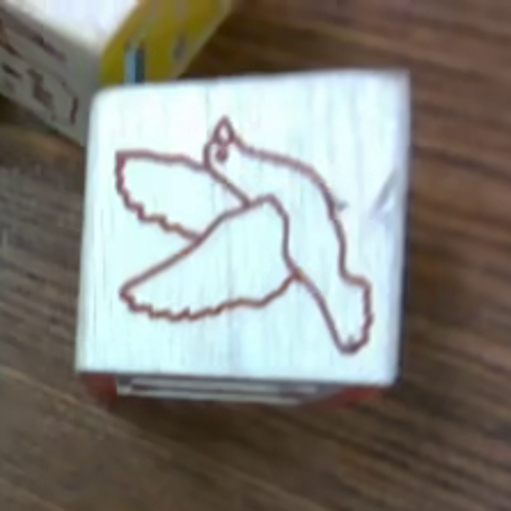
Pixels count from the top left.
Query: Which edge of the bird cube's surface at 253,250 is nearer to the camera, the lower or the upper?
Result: the lower edge
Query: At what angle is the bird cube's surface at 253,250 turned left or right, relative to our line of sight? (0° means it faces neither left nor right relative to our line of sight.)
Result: 8 deg right
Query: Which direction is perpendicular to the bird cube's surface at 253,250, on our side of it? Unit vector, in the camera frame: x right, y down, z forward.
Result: (0.14, -0.24, -0.96)
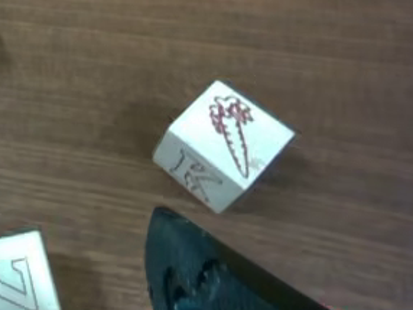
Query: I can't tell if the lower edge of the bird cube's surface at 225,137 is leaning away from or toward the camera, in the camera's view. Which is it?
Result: toward the camera
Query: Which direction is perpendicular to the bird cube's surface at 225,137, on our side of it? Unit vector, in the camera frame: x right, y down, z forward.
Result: (0.26, -0.39, -0.88)
